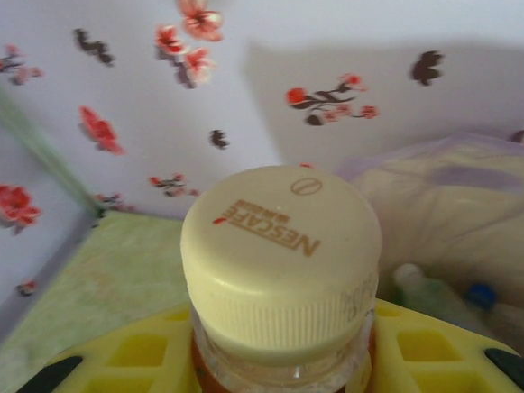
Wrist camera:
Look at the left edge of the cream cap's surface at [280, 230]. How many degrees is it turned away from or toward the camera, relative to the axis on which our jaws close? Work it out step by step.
Normal (right, down, forward): x=-0.04, y=-0.80, z=-0.60
Line between the fingertips: x=1.00, y=-0.02, z=-0.05
Result: 0°

